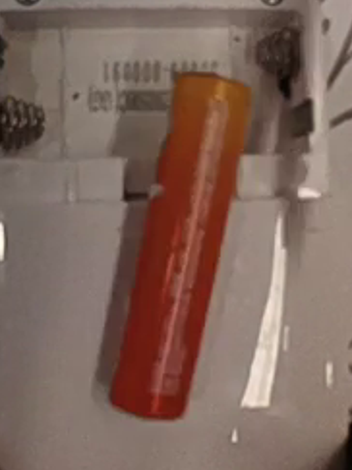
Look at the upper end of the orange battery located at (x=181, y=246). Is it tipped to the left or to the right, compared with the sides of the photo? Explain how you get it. Ends: upper (x=216, y=75); lower (x=143, y=417)
Result: Right.
